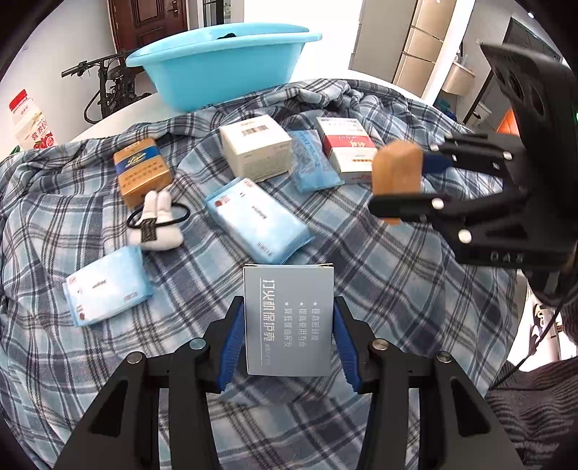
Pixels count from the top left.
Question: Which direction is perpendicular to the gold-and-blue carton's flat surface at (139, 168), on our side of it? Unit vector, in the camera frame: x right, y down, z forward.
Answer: x=0.15, y=-0.53, z=-0.84

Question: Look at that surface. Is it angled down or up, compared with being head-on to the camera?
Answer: up

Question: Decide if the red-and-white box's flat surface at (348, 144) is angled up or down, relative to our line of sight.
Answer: up

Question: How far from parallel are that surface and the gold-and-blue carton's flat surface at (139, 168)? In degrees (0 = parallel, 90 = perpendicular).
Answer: 7 degrees

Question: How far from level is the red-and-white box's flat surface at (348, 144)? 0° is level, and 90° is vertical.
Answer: 4 degrees

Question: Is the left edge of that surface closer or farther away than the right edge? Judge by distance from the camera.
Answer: closer

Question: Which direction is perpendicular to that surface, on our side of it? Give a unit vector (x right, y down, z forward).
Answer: x=0.09, y=-0.43, z=-0.90

